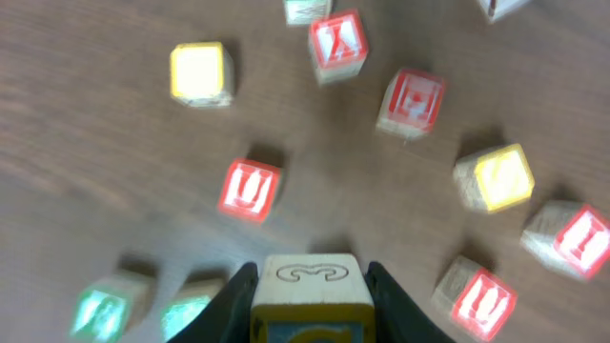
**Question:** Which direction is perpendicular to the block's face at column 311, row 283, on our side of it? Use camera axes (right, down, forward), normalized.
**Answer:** x=0.00, y=-0.99, z=-0.11

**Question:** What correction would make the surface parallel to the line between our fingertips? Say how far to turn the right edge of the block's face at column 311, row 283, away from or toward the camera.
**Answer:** Turn it 1° away from the camera

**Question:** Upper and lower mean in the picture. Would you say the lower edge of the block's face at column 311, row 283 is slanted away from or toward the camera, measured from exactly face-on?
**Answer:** Toward

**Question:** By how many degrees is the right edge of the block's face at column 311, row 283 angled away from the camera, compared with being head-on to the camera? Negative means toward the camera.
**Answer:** 0

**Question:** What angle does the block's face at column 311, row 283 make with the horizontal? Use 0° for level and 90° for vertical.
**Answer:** 82°

